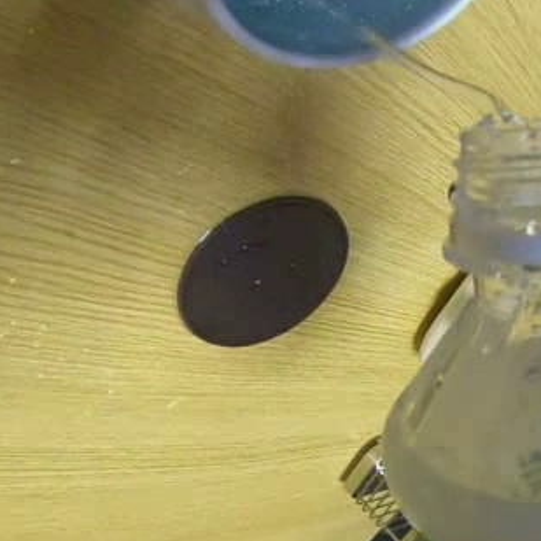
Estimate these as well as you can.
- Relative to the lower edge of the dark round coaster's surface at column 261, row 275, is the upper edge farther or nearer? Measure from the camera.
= nearer
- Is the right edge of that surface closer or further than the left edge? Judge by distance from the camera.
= further
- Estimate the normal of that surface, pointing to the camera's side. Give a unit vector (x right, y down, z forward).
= x=0.41, y=0.63, z=-0.66
